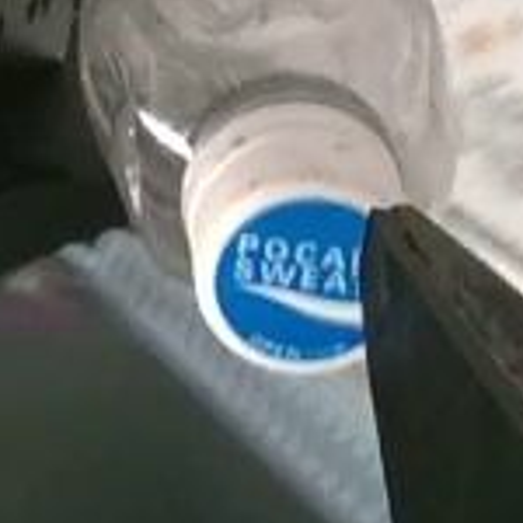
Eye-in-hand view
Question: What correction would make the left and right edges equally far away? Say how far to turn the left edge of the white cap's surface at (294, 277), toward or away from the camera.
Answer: Turn it away from the camera by 2°.

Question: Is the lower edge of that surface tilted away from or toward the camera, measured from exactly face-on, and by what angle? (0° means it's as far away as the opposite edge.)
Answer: Away from the camera by 26°.

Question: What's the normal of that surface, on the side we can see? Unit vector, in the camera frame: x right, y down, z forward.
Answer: [0.01, 0.43, -0.90]

